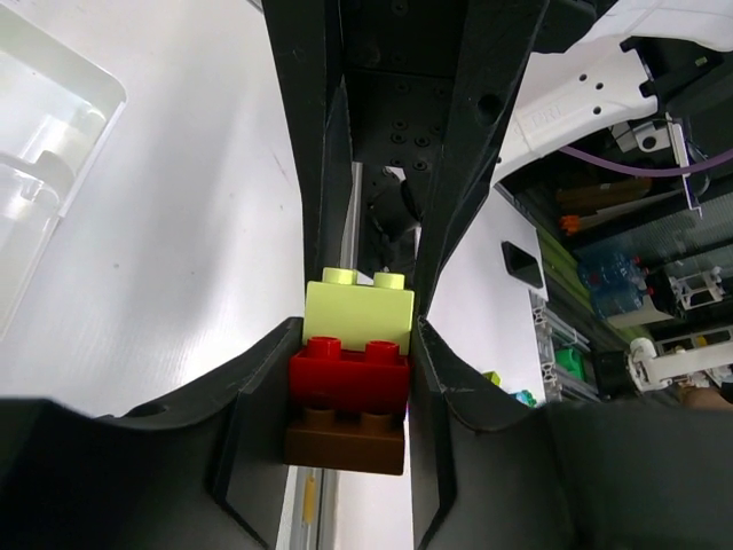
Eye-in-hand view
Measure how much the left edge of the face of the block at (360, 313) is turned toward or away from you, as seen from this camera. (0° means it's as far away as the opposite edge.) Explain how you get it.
Normal (right, down, forward): (-0.04, -0.05, -1.00)
Result: 3 degrees away
